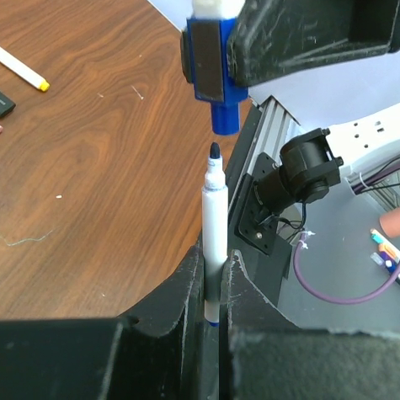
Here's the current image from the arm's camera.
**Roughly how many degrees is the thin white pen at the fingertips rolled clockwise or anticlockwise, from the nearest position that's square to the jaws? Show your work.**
Ends: upper (x=217, y=142); lower (x=211, y=326)
Axis, lower to upper (right, down, forward): [0.01, -0.91, -0.42]
Fingers: [0.06, -0.74, 0.67]
Result: Clockwise by 2 deg.

